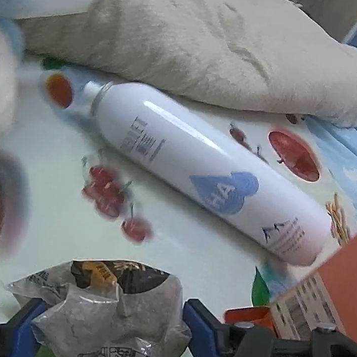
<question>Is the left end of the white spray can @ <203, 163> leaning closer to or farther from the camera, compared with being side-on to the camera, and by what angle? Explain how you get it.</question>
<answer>Ends: left <74, 83>; right <325, 251>
Axis, right to left (right, down, forward): [-0.84, -0.54, -0.08]
Result: 7° closer</answer>
